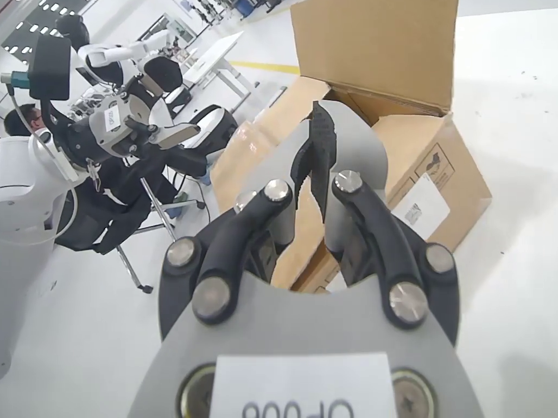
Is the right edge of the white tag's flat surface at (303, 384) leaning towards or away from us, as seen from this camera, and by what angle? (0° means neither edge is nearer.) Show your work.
Normal (right, down, forward): x=-0.08, y=-0.63, z=-0.77
Result: 1° towards
